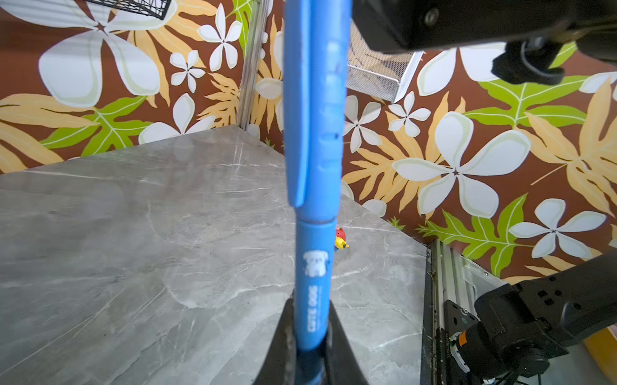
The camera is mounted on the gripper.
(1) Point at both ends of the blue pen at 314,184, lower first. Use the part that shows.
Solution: 312,360 and 317,0
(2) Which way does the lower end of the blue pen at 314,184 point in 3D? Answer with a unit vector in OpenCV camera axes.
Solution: (0.00, 0.95, 0.31)
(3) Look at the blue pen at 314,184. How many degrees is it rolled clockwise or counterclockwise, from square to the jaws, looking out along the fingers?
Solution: 0°.
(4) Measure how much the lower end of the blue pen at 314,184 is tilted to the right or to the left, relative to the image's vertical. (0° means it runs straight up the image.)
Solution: 1° to the left.
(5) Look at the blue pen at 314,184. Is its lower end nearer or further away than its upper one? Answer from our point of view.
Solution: Further away.
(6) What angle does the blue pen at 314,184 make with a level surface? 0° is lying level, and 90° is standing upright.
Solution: 64°.
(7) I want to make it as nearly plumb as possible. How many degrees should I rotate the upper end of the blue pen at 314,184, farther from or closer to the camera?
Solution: Turn it 12° closer to the camera.
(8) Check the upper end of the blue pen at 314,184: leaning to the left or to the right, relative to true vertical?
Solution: To the left.
